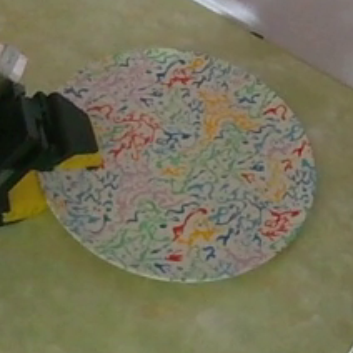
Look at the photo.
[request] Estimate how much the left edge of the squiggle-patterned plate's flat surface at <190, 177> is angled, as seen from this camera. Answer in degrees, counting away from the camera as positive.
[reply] -10
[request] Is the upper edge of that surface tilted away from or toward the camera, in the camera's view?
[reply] away
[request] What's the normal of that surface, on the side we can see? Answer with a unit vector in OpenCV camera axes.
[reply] (0.12, -0.57, -0.81)
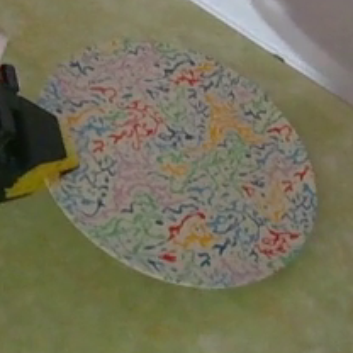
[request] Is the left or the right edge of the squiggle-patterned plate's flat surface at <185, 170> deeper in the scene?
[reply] the right edge
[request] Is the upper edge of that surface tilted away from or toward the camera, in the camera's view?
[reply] away
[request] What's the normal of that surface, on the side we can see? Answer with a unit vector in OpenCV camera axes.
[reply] (0.33, -0.56, -0.76)
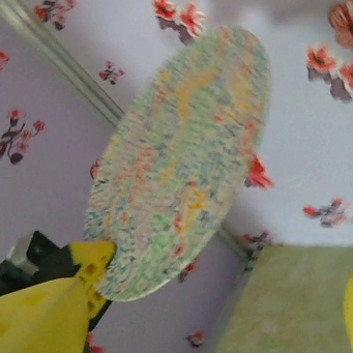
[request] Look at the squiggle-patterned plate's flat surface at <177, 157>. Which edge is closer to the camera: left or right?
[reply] the right edge
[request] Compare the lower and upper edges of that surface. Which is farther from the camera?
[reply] the upper edge
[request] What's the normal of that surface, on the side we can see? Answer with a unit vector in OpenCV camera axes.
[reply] (-0.79, -0.37, -0.49)
